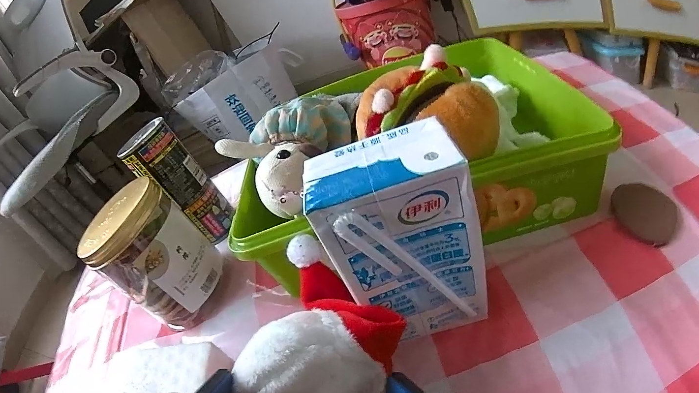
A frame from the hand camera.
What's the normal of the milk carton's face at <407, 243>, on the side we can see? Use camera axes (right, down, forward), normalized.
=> [0.11, 0.56, -0.82]
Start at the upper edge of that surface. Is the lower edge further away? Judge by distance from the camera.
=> yep
